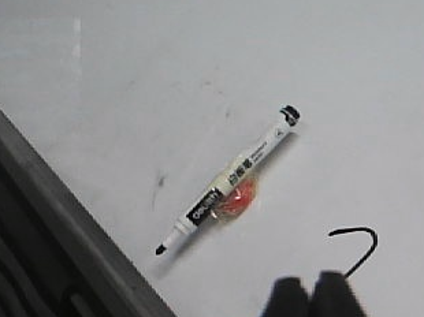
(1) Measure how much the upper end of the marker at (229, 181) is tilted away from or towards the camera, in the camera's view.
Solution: away by 7 deg
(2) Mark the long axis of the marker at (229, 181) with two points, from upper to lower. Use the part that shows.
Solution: (297, 111) and (157, 254)
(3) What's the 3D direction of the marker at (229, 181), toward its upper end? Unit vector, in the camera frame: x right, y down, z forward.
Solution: [0.70, -0.71, 0.12]
